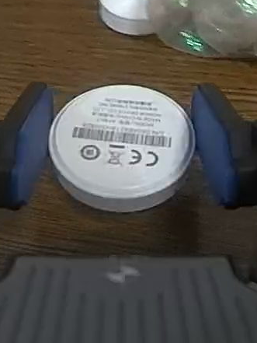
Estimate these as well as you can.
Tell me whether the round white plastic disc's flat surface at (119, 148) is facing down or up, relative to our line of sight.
Up
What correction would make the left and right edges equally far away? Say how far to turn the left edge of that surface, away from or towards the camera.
0°
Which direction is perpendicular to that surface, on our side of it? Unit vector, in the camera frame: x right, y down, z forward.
[0.01, -0.33, -0.94]
